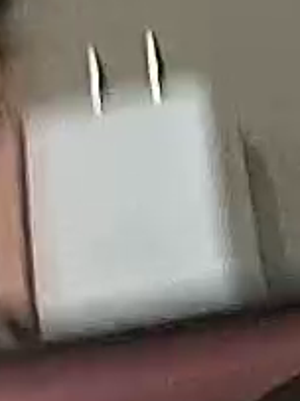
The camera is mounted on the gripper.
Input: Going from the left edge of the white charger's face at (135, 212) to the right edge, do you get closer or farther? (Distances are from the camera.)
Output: closer
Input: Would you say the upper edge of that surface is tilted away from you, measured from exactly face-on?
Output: yes
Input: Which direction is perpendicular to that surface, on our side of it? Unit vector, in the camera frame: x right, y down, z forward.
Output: x=-0.34, y=-0.34, z=-0.88
